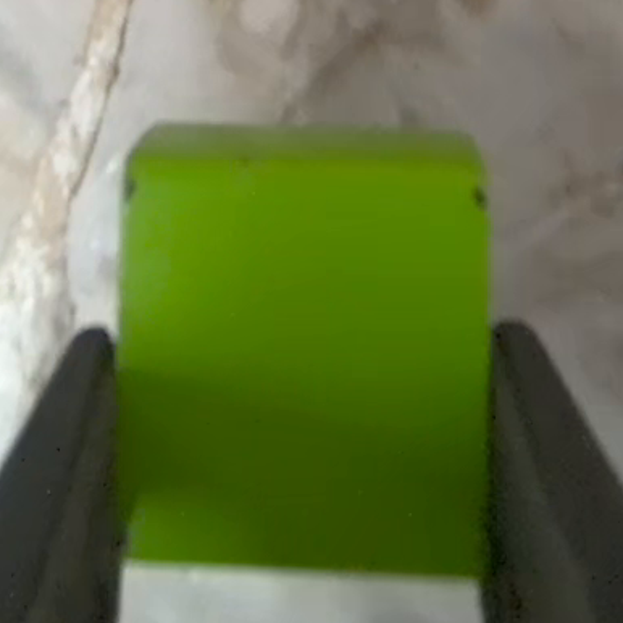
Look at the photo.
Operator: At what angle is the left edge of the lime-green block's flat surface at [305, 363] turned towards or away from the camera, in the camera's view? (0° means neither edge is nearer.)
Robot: Away by 3°
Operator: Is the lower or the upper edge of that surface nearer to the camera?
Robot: Upper
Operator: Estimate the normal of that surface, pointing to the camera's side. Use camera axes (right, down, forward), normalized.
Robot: [-0.05, 0.37, -0.93]
